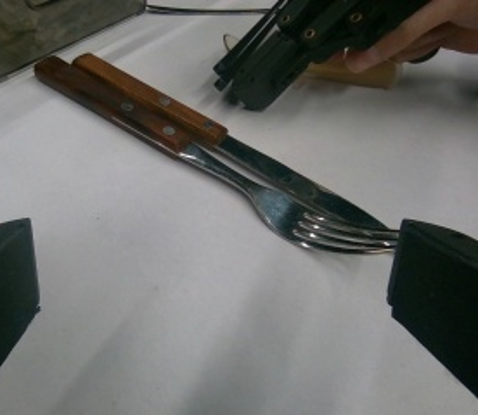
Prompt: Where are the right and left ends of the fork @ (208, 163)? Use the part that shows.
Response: (379, 269) and (39, 59)

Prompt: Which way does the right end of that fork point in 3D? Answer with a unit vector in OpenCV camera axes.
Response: (0.83, 0.54, -0.10)

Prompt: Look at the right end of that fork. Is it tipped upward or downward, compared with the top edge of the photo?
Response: down

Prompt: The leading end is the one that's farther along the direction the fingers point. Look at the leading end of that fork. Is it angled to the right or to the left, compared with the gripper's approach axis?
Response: left

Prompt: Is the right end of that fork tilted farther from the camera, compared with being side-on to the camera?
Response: nope

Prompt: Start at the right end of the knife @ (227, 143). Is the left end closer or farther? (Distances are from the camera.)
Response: farther

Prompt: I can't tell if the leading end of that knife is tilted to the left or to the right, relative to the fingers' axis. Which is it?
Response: left

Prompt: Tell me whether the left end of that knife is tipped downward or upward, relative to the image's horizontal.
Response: up

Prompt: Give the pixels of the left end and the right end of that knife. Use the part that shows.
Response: (76, 54) and (380, 235)

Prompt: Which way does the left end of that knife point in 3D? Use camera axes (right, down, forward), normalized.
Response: (-0.84, -0.54, 0.09)

